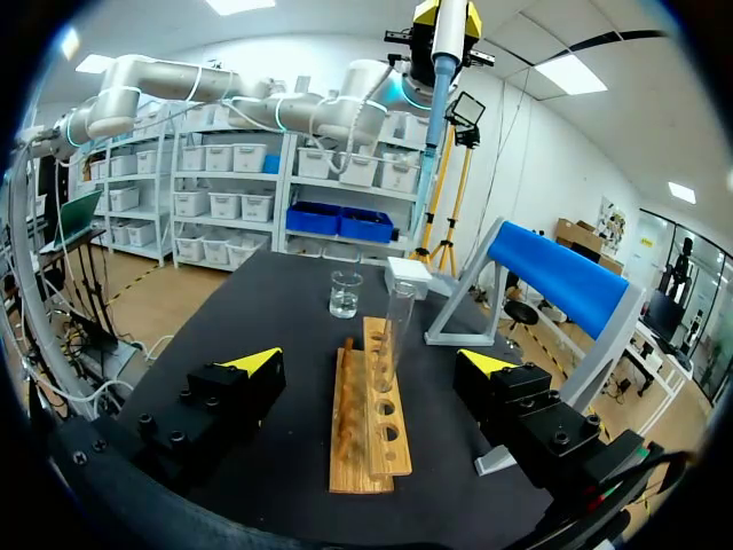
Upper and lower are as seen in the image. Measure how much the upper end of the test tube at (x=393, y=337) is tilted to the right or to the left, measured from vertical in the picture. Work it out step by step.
Ends: upper (x=406, y=282); lower (x=380, y=392)
Result: right by 13°
